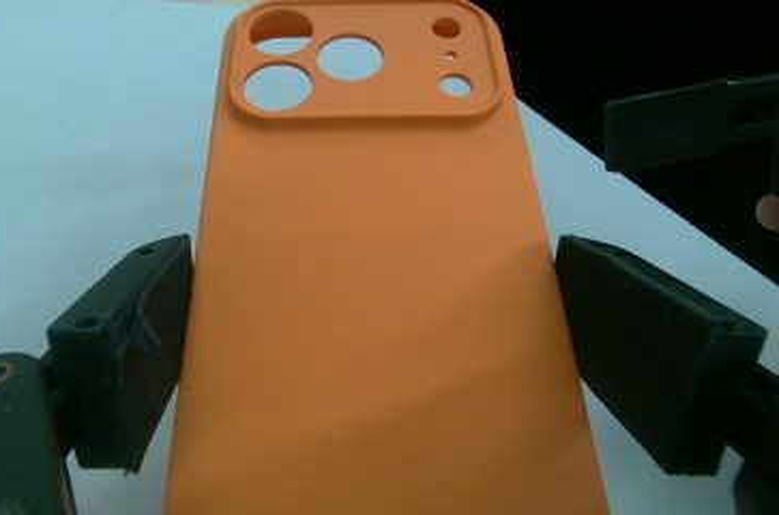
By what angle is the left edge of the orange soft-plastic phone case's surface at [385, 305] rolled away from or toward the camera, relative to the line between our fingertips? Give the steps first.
Normal (right, down, forward): x=0.15, y=-0.37, z=-0.92
Line between the fingertips: x=0.99, y=0.00, z=0.14
Result: 1° toward.
